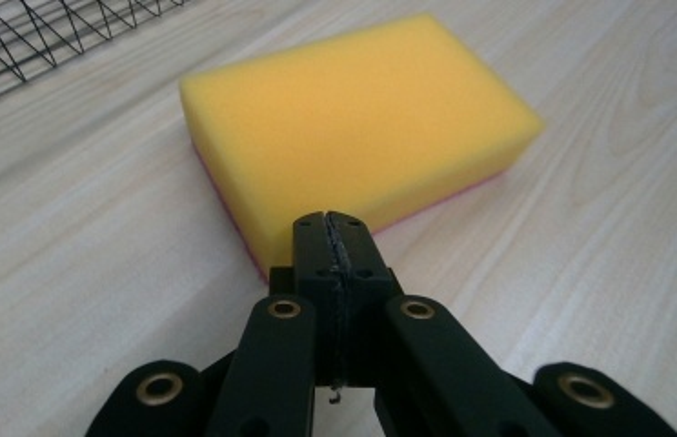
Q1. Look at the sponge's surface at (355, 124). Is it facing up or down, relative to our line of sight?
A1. Up.

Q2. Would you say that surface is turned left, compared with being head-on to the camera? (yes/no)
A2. No.

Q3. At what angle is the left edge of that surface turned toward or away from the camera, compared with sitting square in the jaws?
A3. 4° toward the camera.

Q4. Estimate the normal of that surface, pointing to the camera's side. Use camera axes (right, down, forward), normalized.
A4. [0.18, -0.45, -0.88]

